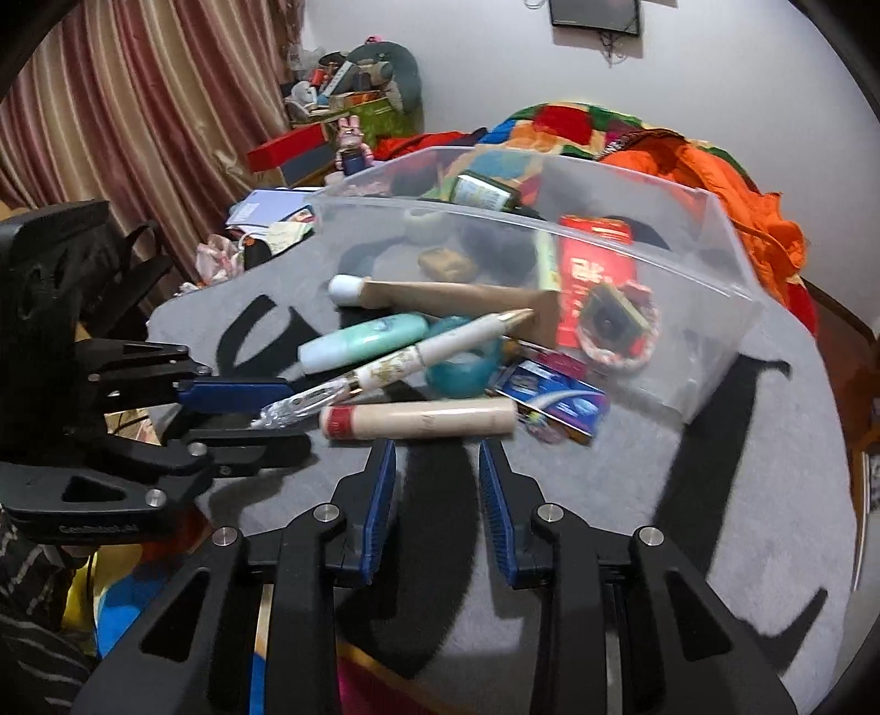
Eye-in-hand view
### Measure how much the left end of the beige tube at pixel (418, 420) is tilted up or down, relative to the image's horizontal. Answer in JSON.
{"direction": "down", "degrees": 3}

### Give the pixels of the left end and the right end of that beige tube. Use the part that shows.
(319, 424) and (517, 414)

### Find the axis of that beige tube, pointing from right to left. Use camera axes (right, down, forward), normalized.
[-1.00, 0.06, 0.00]

